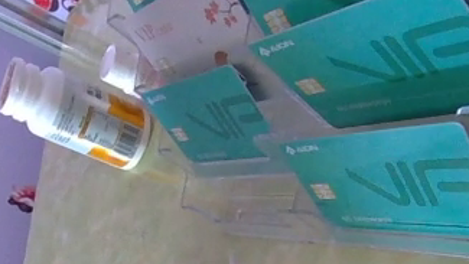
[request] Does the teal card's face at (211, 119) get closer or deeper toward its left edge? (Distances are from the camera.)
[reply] deeper
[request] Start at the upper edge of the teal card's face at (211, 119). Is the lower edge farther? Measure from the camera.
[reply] yes
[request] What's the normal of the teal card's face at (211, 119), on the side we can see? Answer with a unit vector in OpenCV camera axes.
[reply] x=-0.61, y=0.58, z=-0.53
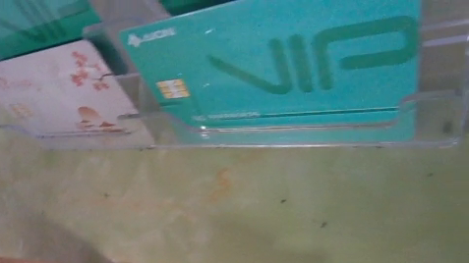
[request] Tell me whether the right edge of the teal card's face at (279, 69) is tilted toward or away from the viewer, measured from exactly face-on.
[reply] toward
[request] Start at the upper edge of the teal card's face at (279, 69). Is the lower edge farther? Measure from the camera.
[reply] yes
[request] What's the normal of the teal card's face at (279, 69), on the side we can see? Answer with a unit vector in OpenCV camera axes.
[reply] x=-0.31, y=0.72, z=-0.63
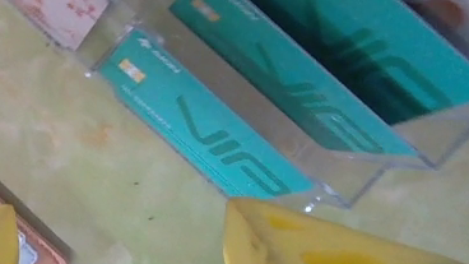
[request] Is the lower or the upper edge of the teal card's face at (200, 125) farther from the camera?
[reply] lower
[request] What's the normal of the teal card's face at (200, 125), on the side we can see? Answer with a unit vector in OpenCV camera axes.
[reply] x=-0.45, y=0.72, z=-0.53
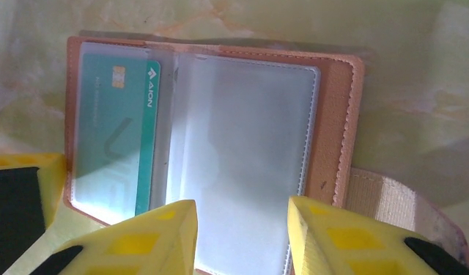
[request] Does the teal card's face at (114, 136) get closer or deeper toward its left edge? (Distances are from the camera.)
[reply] deeper
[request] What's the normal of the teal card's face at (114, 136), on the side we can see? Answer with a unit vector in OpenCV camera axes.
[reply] x=-0.44, y=0.15, z=-0.88
